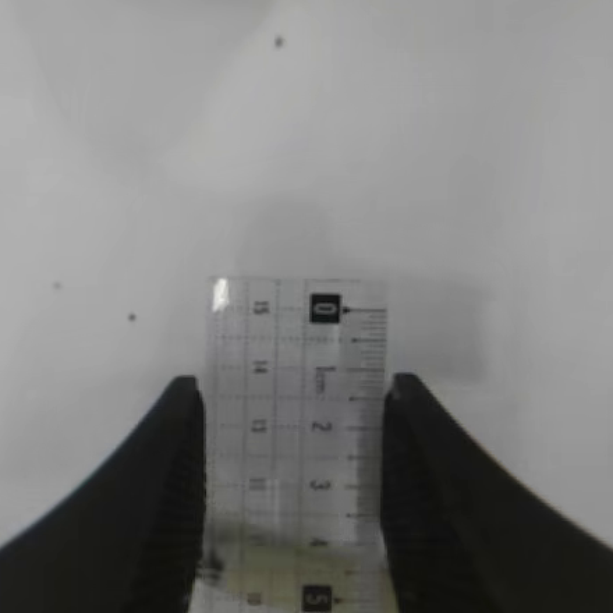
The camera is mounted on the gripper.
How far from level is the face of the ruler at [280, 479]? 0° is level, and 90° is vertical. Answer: 9°
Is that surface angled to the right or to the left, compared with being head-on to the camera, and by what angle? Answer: 8° left
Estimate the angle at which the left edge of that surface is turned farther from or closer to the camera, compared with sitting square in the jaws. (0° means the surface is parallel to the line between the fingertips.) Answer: 8° farther
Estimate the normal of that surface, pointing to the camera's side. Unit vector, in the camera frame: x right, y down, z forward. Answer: x=-0.10, y=0.07, z=-0.99
